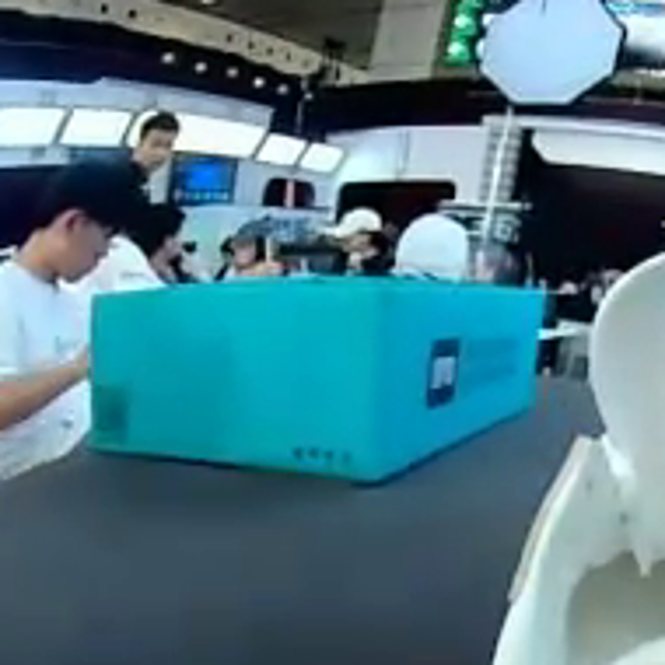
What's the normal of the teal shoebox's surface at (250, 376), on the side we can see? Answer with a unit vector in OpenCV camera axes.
[-0.53, 0.08, -0.85]

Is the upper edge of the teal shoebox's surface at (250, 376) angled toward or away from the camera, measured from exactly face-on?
Toward the camera

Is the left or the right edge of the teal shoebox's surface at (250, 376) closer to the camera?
The right edge

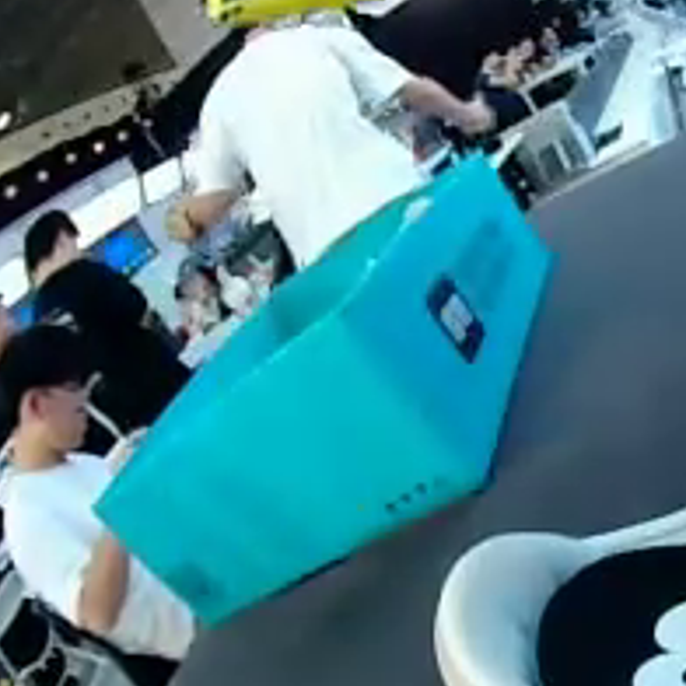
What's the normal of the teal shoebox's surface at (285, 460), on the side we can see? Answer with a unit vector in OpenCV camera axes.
[-0.32, 0.47, -0.82]

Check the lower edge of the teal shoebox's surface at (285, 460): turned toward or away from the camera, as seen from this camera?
Away from the camera

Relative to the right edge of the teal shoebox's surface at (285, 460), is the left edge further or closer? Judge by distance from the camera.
Further

